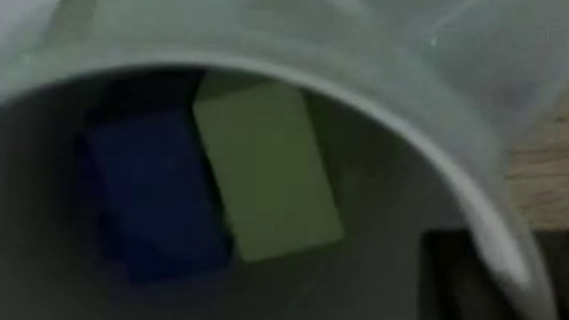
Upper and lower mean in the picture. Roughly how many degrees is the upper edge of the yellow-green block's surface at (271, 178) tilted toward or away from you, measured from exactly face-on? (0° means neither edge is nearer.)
18° toward
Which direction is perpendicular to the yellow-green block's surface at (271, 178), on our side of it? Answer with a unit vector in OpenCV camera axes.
(-0.06, 0.30, -0.95)
